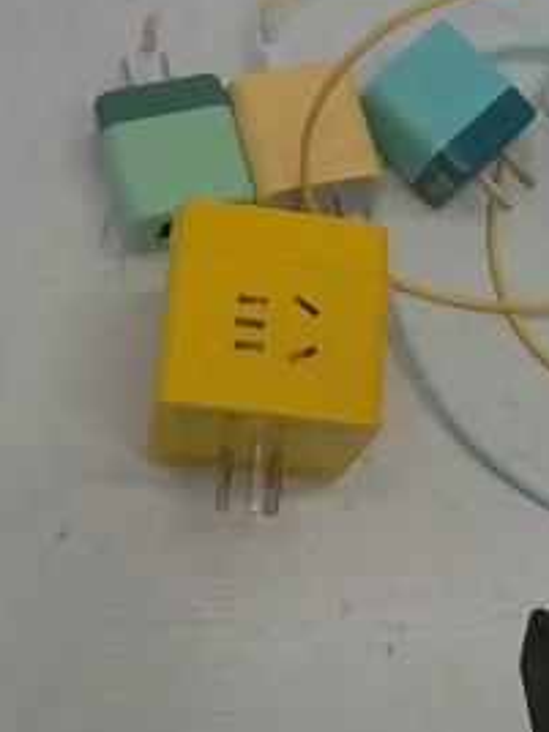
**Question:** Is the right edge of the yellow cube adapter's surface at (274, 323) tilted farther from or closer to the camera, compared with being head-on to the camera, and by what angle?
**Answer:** Farther from the camera by 9 degrees

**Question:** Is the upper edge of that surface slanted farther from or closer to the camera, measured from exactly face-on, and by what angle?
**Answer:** Farther from the camera by 22 degrees

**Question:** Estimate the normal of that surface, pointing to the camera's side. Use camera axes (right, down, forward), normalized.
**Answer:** [0.14, -0.33, -0.93]

